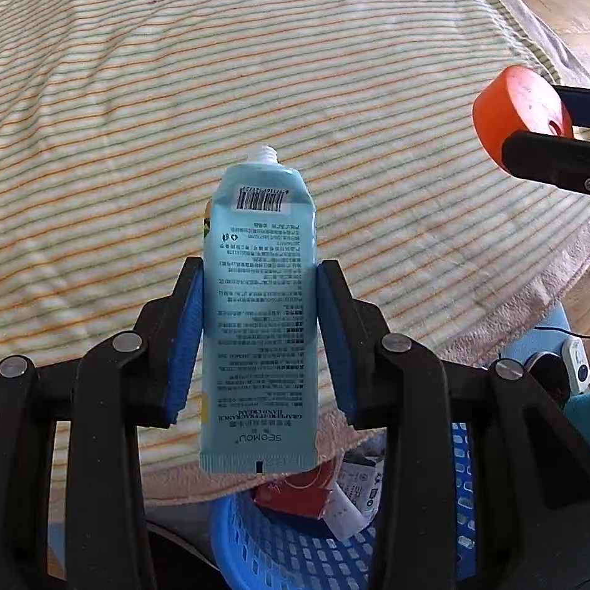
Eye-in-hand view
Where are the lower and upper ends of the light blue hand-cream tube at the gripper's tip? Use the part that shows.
255,475 and 263,146
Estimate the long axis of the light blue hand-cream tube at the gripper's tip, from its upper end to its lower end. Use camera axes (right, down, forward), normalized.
x=-0.01, y=1.00, z=-0.03
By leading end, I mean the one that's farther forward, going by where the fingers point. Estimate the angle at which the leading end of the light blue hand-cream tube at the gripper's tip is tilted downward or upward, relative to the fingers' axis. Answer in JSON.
{"direction": "up", "degrees": 55}
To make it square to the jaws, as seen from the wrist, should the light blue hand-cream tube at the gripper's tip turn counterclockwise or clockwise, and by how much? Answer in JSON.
{"turn": "CCW", "degrees": 1}
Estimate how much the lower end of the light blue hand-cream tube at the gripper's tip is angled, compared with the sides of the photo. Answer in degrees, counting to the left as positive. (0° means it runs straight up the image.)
1
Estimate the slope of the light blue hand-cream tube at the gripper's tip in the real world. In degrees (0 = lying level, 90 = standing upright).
9 degrees
